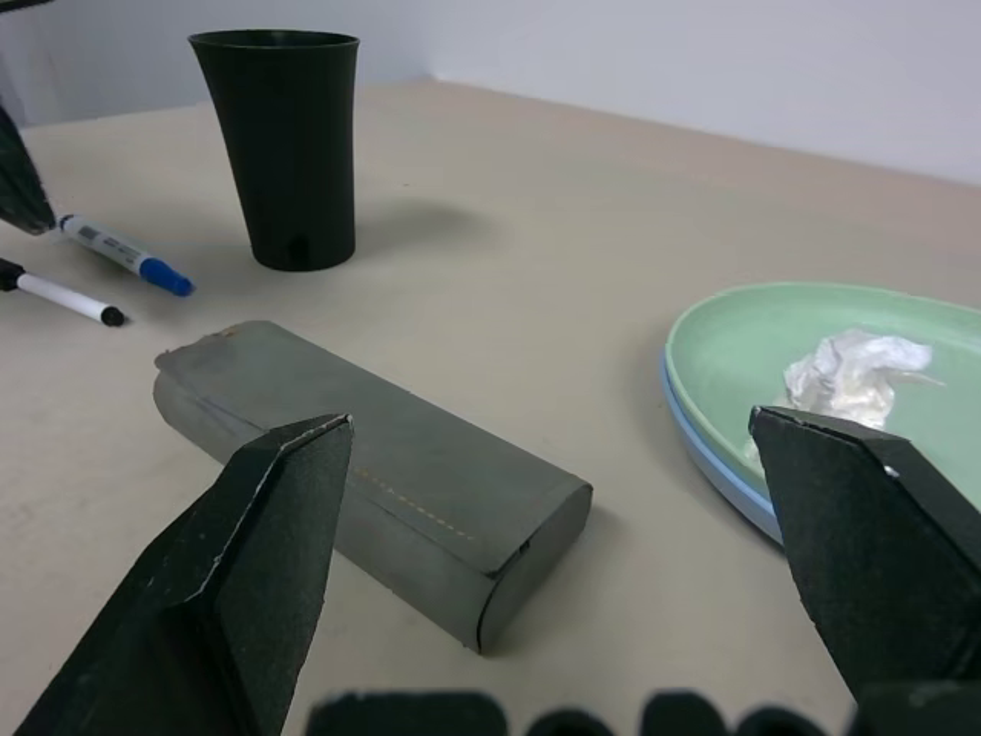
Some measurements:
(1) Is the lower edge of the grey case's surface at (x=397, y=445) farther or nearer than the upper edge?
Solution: Nearer
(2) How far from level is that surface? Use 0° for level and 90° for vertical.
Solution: 1°
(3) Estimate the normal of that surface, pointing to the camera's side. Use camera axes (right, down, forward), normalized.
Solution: [0.04, -0.83, -0.55]
